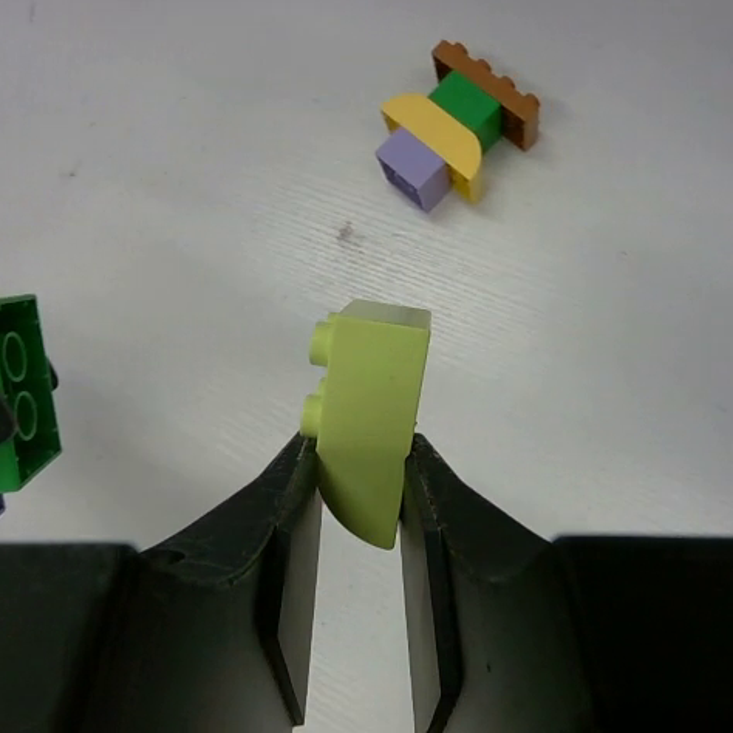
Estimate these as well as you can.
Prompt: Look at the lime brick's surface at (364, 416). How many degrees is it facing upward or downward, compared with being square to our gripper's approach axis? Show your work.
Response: Normal (right, down, forward): (-0.10, 0.26, -0.96)
Fingers: (0.00, -0.76, 0.65)
Result: 35° upward.

